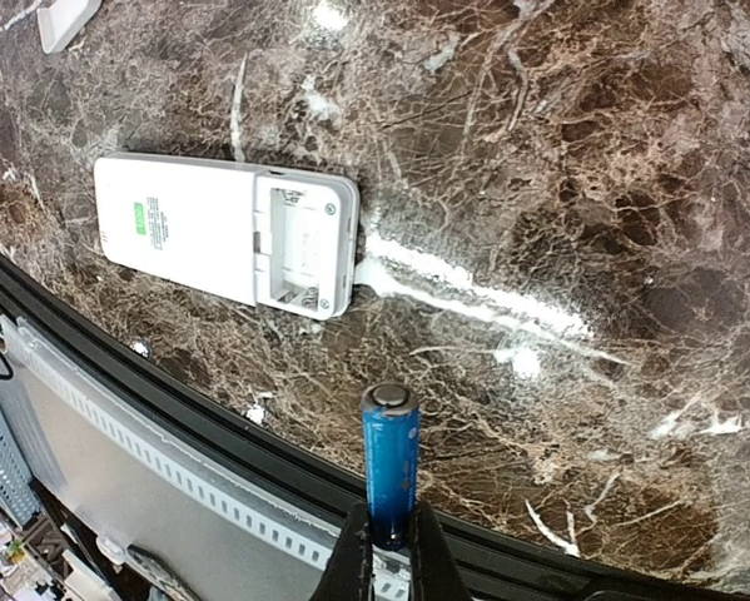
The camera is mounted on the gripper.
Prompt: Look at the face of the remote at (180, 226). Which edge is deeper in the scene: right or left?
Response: left

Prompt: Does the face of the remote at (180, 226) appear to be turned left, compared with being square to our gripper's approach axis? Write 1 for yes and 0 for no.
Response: 1

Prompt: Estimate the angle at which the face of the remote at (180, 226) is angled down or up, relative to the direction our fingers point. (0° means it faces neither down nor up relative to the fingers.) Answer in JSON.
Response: {"direction": "up", "degrees": 1}

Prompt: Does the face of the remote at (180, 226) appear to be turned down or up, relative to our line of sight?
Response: down

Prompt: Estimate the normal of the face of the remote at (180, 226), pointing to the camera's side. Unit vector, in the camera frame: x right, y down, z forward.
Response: (-0.34, 0.40, -0.85)

